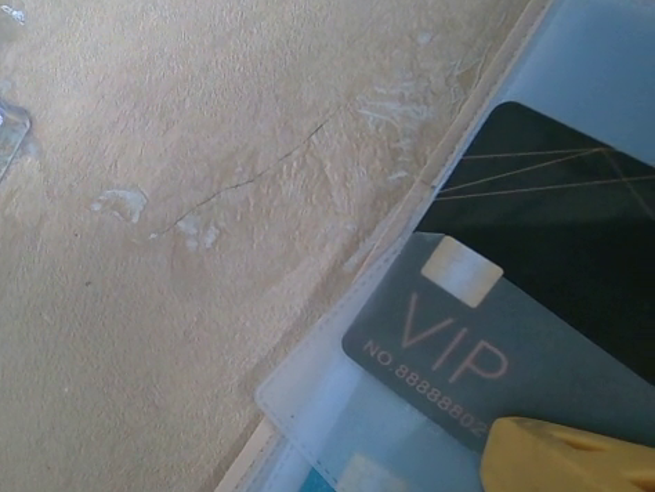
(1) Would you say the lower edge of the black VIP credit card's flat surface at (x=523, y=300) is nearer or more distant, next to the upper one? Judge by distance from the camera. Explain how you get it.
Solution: Normal (right, down, forward): [-0.09, -0.27, -0.96]
Result: nearer
